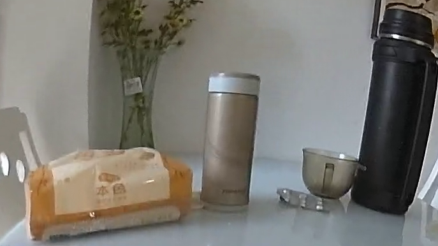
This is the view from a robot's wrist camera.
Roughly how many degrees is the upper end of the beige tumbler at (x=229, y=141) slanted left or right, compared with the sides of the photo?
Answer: 3° right.
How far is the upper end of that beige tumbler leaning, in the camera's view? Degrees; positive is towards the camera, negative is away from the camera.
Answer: 6
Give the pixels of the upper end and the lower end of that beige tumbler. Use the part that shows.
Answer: (x=233, y=72) and (x=226, y=210)
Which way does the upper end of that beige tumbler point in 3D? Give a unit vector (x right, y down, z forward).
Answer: (0.03, -1.00, -0.06)
